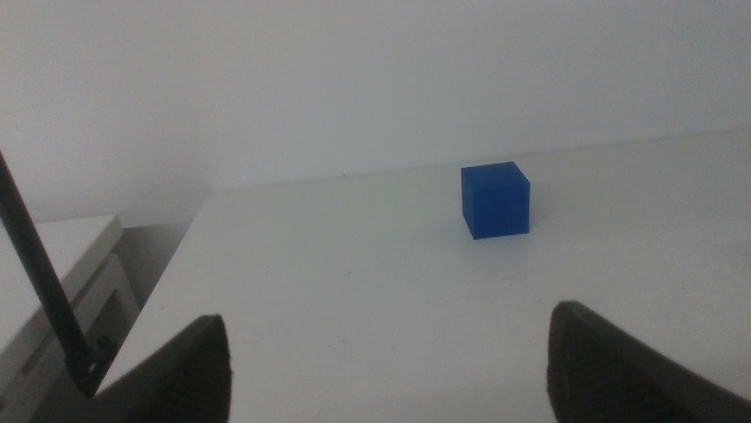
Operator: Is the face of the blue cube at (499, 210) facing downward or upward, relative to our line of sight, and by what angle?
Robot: 32 degrees down.
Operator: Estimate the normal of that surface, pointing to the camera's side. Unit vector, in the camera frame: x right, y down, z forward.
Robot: [0.00, 0.52, -0.86]
